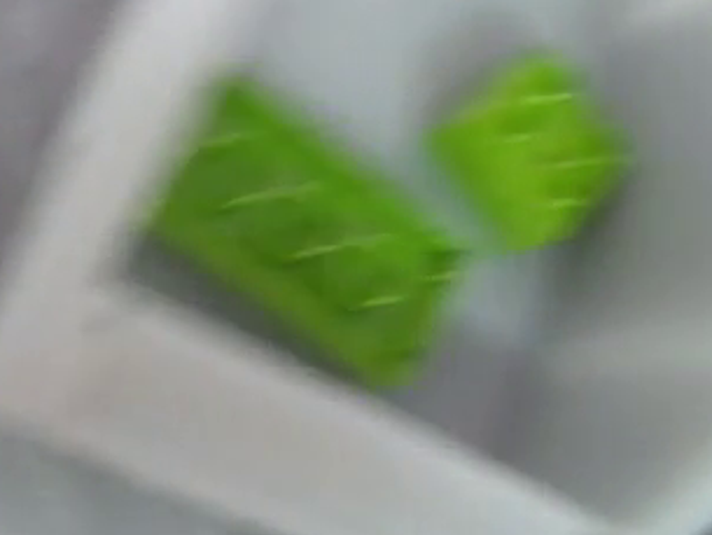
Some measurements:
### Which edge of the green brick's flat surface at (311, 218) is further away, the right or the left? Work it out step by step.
Normal (right, down, forward): (0.42, 0.06, -0.91)
Result: The right edge.

